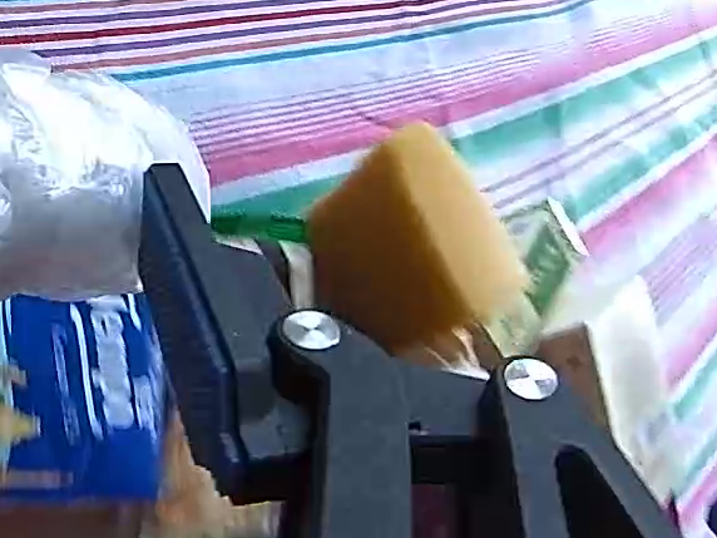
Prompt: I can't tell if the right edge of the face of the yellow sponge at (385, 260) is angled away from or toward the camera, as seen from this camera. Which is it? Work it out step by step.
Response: Normal (right, down, forward): (-0.65, 0.42, -0.63)
Result: toward the camera

